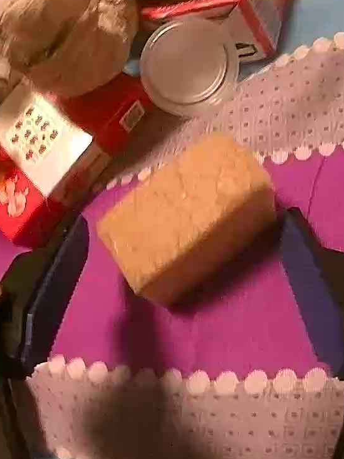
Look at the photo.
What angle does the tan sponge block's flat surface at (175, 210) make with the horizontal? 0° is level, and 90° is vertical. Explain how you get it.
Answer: Normal (right, down, forward): [-0.35, -0.25, -0.90]
Up: [-0.46, -0.28, -0.84]
Result: 7 degrees
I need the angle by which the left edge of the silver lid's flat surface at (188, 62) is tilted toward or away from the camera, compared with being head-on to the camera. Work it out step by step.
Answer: Normal (right, down, forward): [0.08, 0.55, -0.83]
Result: Toward by 7 degrees
